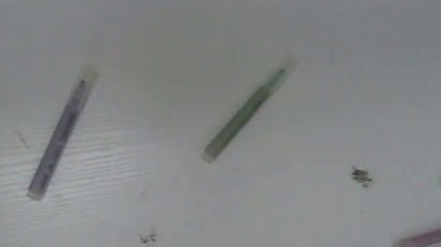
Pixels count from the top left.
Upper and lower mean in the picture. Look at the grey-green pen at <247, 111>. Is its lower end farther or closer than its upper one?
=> Closer.
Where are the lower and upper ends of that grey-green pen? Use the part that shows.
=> <203, 159> and <295, 58>
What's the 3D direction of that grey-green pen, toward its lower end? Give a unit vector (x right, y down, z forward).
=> (-0.63, 0.69, -0.34)
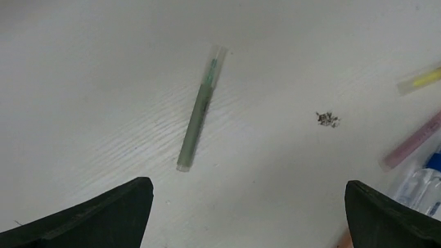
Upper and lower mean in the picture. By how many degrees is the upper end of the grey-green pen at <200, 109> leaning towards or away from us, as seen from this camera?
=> Away from us by 5°.
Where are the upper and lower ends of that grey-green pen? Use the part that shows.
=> <221, 46> and <180, 171>
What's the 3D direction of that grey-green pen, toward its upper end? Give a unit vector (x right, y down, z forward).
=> (0.31, -0.95, 0.06)
